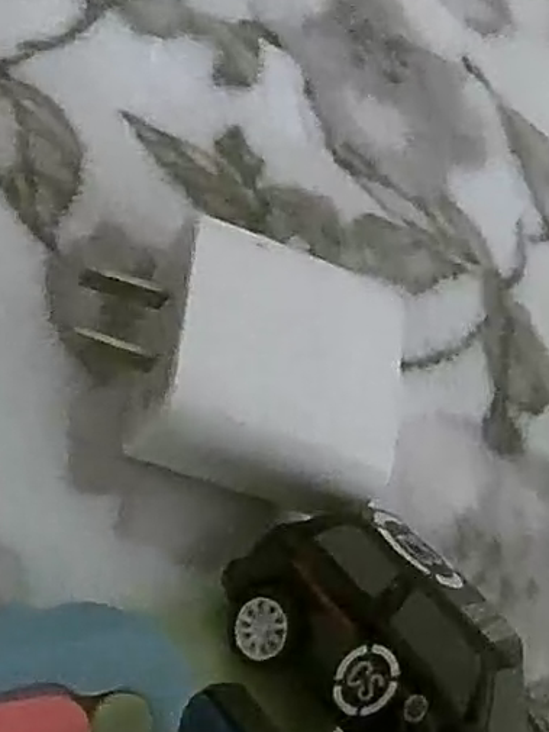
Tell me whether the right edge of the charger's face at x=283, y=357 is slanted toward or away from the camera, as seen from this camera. Away.
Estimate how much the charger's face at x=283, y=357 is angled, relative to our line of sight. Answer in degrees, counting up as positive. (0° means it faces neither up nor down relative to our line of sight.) 23
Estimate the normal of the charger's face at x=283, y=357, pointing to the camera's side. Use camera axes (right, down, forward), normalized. (0.45, -0.34, -0.83)
